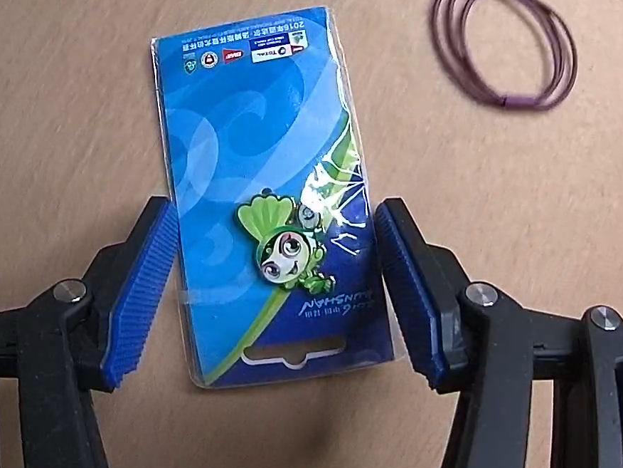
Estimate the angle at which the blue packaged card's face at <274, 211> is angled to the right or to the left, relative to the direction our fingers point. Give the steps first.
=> Normal (right, down, forward): x=0.00, y=0.02, z=-1.00
Fingers: x=-0.08, y=-0.54, z=0.84
Result: To the left by 6 deg.
